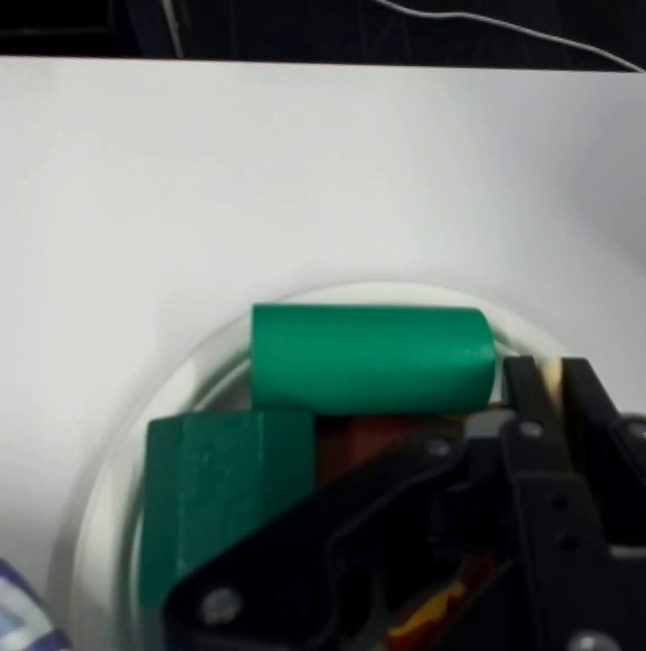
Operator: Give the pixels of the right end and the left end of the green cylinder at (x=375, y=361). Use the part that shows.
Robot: (x=495, y=358) and (x=251, y=364)
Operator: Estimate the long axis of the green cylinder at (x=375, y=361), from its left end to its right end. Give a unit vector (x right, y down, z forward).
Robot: (1.00, -0.01, 0.03)
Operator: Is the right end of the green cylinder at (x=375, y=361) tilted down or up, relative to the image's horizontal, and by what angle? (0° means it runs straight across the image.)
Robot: Up by 1 degree
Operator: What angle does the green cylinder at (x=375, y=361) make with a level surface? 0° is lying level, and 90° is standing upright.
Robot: 0 degrees
